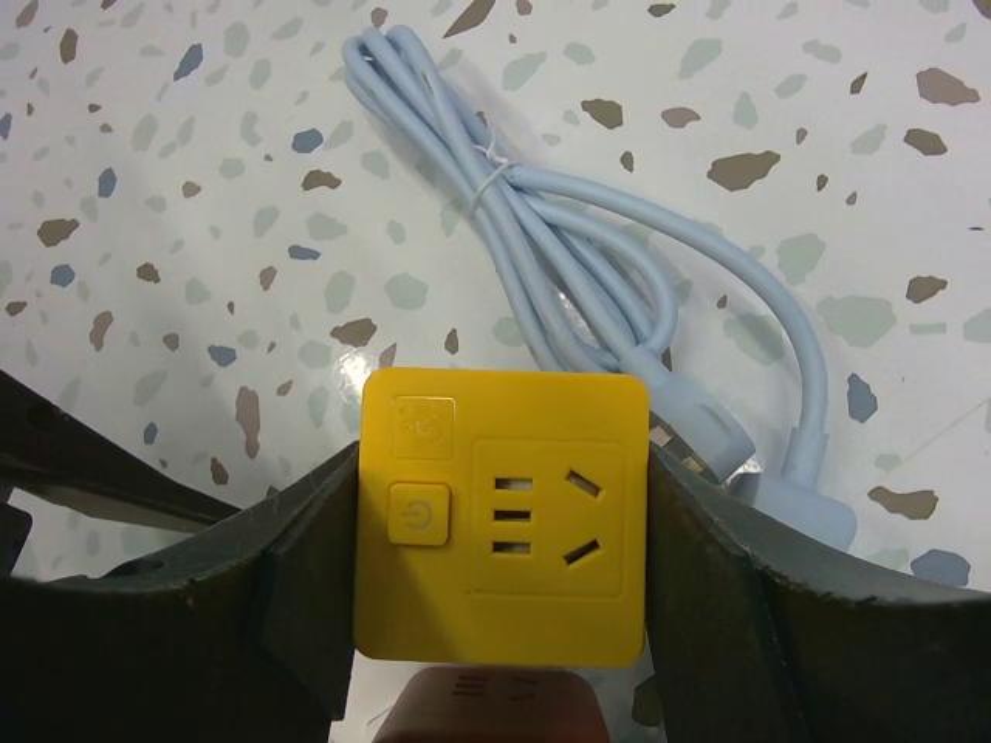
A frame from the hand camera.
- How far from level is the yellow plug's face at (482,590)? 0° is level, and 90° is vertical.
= 14 deg
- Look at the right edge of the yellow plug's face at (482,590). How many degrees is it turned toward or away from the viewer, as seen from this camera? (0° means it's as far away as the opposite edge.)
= 3 deg toward
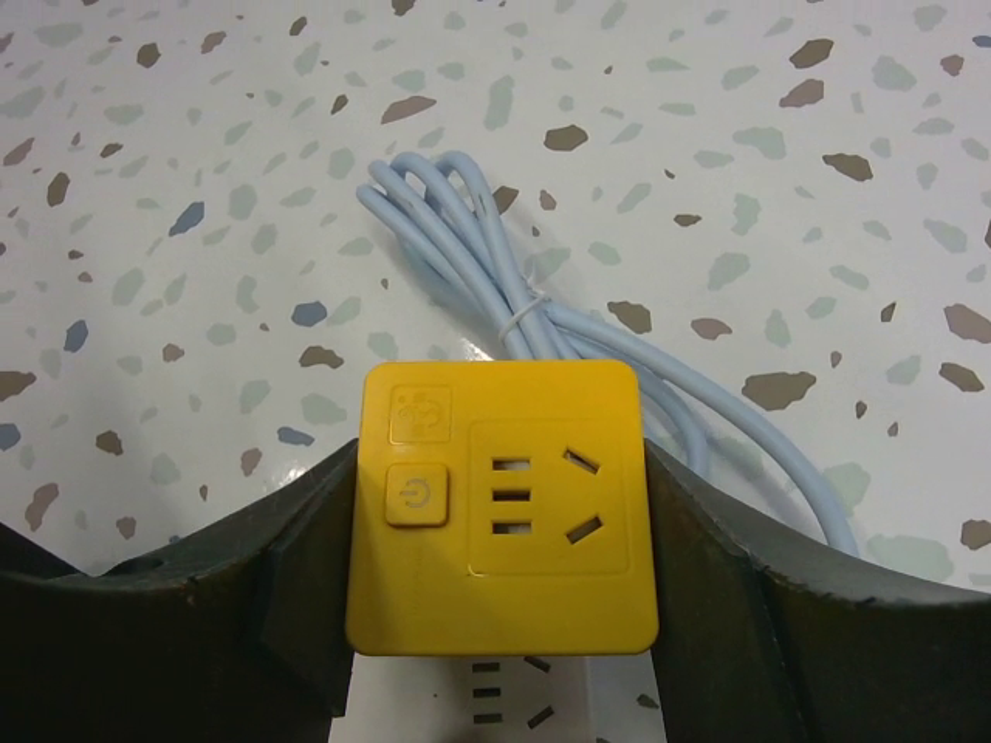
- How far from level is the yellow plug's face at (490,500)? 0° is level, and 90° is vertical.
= 7 deg
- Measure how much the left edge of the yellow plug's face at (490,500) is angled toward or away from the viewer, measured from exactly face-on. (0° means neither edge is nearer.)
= 5 deg away
